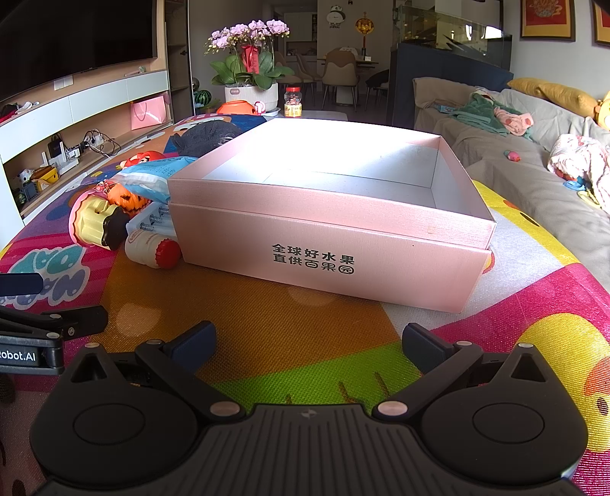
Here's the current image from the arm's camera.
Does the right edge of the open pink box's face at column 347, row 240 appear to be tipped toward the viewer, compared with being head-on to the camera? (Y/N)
Y

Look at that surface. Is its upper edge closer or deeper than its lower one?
closer

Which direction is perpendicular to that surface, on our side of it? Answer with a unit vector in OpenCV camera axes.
(-0.29, 0.53, -0.80)

